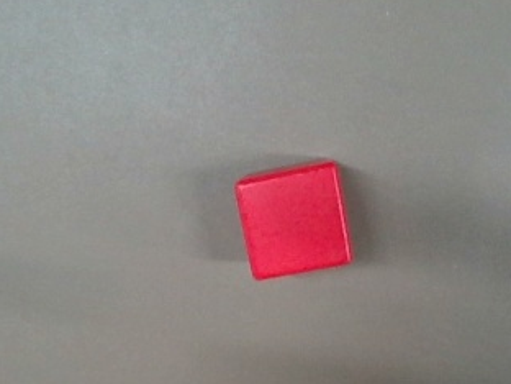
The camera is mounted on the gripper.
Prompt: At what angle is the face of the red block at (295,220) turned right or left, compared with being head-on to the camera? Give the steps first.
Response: Normal (right, down, forward): (-0.11, 0.13, -0.99)
Result: 3° left

